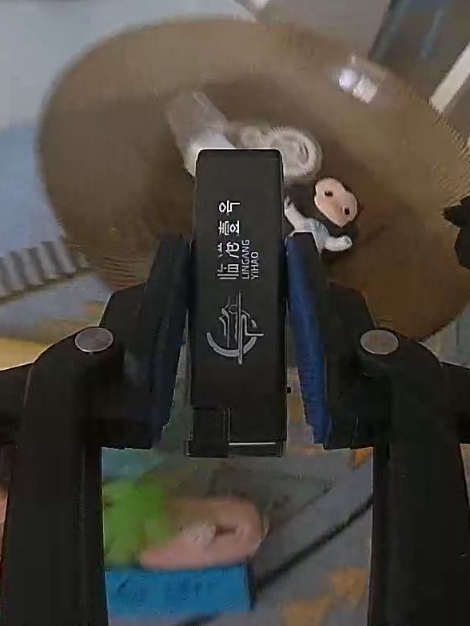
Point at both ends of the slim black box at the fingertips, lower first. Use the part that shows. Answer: 232,459 and 245,147
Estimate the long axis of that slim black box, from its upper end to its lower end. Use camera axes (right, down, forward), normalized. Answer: (-0.04, 0.97, -0.25)
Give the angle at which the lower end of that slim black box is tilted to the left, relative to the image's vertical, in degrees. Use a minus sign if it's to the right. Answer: 2
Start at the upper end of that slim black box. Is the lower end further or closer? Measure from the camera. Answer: closer
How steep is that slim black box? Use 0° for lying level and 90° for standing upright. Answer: 15 degrees
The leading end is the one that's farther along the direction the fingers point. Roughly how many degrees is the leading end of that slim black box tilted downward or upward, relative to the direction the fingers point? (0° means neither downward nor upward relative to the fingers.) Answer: upward by 38 degrees
